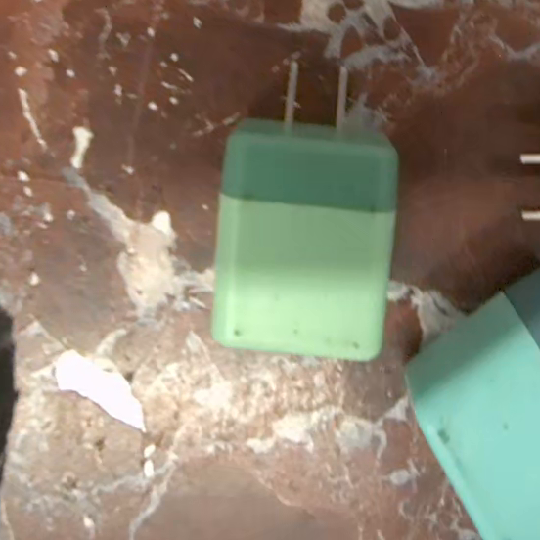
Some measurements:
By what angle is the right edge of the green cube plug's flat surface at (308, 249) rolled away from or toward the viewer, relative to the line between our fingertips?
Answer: 1° toward
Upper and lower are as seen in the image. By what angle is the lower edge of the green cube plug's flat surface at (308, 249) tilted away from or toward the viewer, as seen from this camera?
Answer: 18° away
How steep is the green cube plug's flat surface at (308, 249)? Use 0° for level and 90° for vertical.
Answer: 2°
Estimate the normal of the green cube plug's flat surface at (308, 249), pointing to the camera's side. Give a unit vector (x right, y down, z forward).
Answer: (-0.06, 0.33, -0.94)
